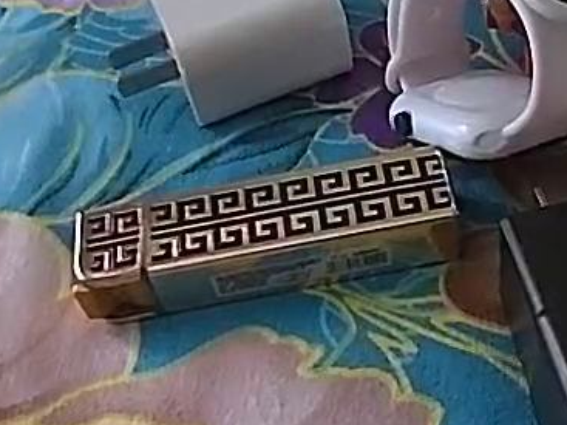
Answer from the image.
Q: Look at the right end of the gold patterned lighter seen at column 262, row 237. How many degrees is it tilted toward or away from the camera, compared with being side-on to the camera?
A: toward by 7°
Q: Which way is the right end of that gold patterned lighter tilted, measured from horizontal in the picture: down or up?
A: up
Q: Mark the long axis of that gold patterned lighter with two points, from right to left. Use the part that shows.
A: column 455, row 200 and column 70, row 275
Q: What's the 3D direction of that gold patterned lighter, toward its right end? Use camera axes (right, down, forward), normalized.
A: (0.98, -0.19, -0.08)
